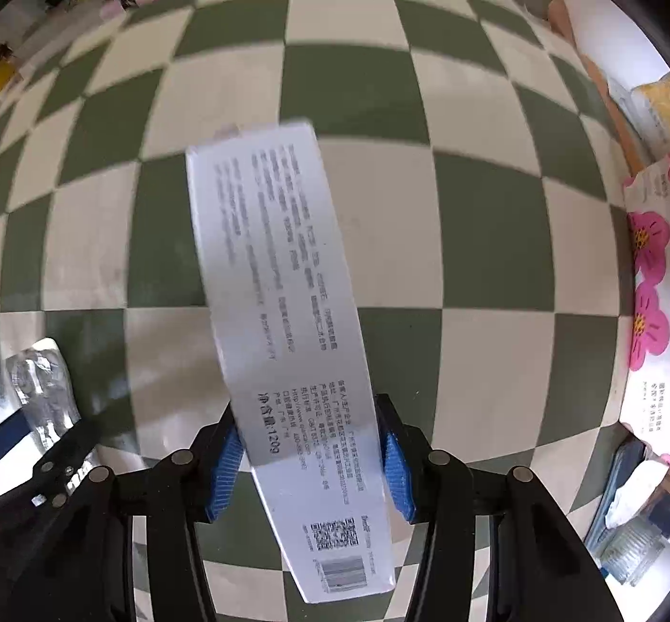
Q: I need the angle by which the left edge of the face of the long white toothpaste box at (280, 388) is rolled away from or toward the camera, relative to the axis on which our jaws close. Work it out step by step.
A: Normal (right, down, forward): x=0.13, y=0.00, z=-0.99
Line between the fingertips: x=1.00, y=0.01, z=0.08
Result: Toward the camera by 3°
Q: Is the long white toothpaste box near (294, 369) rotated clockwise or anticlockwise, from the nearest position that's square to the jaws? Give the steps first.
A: Ends: upper (250, 129); lower (350, 603)
Axis, lower to upper (right, down, forward): x=-0.19, y=-0.98, z=-0.02
Fingers: x=-0.08, y=-0.20, z=0.98
Result: Anticlockwise
